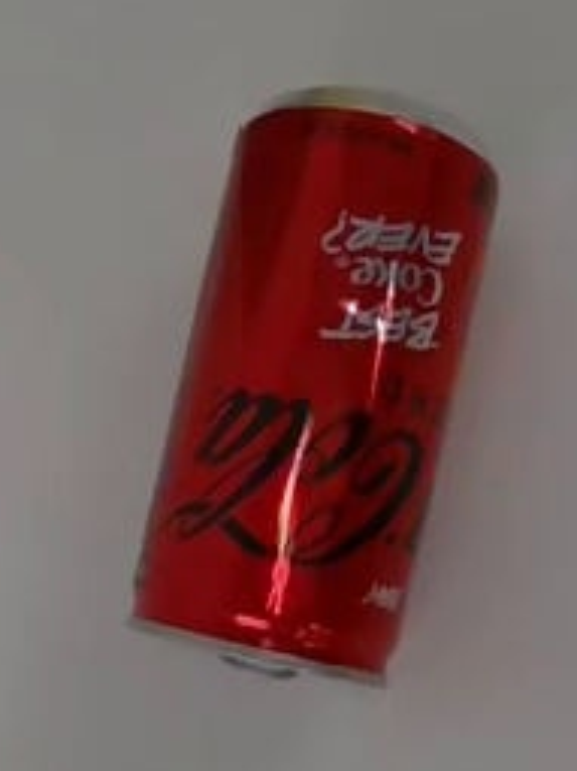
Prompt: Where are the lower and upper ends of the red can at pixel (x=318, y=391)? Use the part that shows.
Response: (x=258, y=668) and (x=381, y=96)

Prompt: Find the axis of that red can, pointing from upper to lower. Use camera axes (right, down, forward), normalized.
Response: x=-0.20, y=0.96, z=-0.18

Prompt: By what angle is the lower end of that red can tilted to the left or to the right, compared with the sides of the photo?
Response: 12 degrees to the left

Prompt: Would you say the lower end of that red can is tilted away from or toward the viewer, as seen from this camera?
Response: toward the viewer

